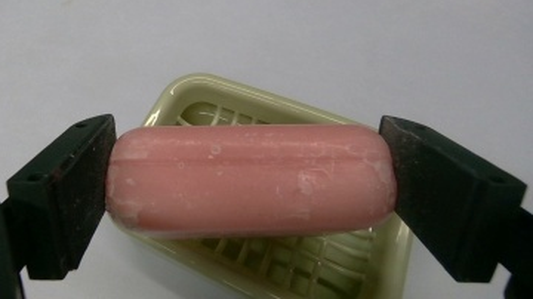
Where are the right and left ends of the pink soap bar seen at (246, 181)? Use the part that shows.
(395, 180) and (107, 182)

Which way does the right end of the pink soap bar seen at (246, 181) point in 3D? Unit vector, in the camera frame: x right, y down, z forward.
x=0.99, y=-0.02, z=0.14

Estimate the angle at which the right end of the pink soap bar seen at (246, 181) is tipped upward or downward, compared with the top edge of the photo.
up by 1 degree

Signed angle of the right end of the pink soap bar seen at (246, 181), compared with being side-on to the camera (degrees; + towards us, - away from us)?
-5

